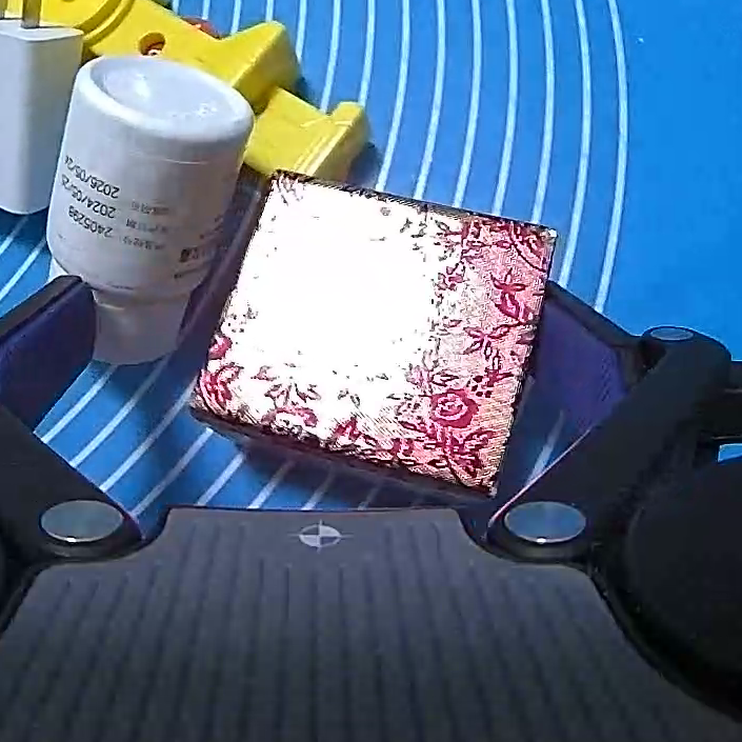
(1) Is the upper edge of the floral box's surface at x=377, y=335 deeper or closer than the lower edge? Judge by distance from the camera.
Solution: deeper
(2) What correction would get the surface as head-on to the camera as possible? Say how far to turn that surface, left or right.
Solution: turn it 5° right
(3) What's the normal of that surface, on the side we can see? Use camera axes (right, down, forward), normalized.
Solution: x=-0.10, y=-0.15, z=-0.98
